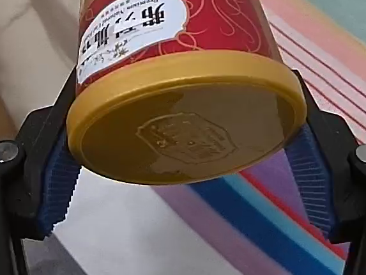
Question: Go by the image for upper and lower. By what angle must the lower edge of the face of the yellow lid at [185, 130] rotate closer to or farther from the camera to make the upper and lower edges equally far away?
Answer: Turn it 61 deg closer to the camera.

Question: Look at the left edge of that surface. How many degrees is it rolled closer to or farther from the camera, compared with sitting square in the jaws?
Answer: 8 deg closer to the camera.

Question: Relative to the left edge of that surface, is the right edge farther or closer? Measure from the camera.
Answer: Farther.

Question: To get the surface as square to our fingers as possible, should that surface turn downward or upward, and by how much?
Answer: Turn it 24 deg upward.

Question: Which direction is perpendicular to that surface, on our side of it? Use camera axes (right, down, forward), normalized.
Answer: x=0.15, y=0.88, z=-0.46

